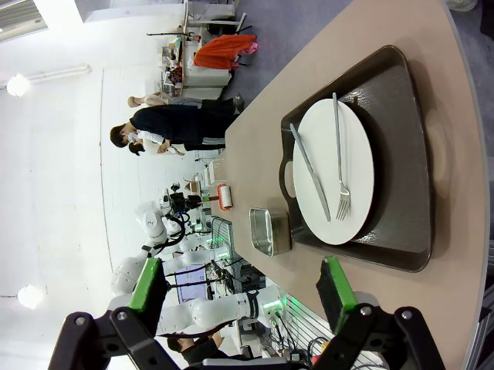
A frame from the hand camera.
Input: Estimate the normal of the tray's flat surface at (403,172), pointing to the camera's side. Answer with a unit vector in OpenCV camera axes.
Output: (-0.93, 0.08, -0.36)
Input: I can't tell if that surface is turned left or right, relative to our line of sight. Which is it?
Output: Left
